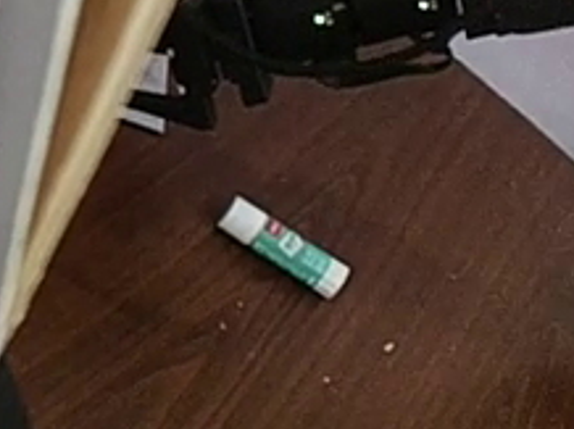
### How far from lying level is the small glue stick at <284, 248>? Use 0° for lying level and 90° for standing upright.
0 deg

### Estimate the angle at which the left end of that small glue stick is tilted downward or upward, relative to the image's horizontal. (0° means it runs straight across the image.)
33 deg up

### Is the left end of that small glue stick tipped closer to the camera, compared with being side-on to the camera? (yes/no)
yes

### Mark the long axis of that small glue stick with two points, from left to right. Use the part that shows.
<226, 210> and <342, 287>

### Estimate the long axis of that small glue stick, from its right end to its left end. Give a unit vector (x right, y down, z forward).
(-0.82, -0.55, -0.16)

